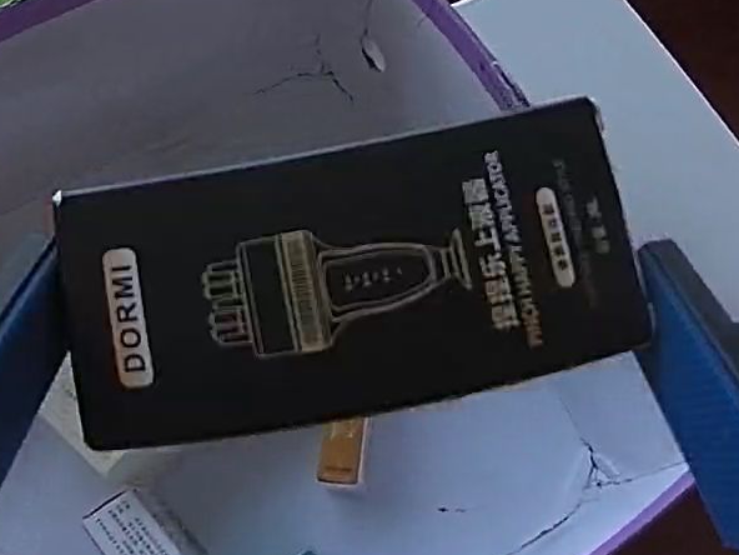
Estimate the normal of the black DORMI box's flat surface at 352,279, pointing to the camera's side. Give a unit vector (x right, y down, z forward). (0.03, -0.13, -0.99)
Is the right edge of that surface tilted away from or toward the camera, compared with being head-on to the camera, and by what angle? 1 degree away from the camera
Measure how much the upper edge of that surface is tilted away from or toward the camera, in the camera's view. 7 degrees away from the camera
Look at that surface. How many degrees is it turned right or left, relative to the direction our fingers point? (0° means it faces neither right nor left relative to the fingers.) 1 degree right
